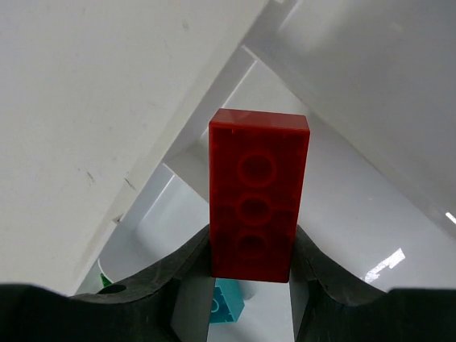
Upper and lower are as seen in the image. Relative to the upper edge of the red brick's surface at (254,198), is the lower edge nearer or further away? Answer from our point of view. further away
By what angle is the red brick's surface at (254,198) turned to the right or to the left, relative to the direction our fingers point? 0°
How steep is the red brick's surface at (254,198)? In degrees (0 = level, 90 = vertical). 18°
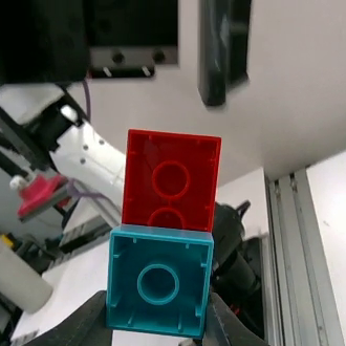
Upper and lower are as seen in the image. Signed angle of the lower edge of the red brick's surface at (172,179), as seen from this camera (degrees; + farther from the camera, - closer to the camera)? -1
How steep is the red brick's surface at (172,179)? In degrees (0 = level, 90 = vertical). 64°
